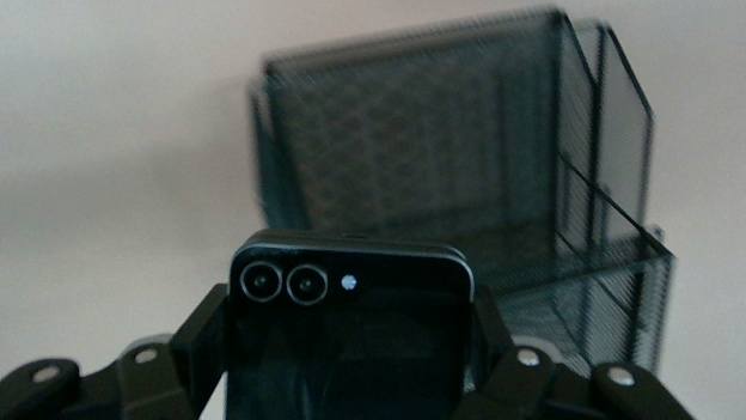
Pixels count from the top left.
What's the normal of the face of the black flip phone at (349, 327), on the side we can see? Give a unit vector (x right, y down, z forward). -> x=-0.04, y=0.22, z=-0.97
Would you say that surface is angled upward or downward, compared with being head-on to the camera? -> Down.
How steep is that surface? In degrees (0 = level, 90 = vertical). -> 21°.
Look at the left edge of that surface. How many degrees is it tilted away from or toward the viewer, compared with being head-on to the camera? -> 5° away.
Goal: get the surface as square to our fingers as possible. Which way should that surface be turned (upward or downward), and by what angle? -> Turn it 3° down.
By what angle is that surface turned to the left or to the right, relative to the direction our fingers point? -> 1° left.
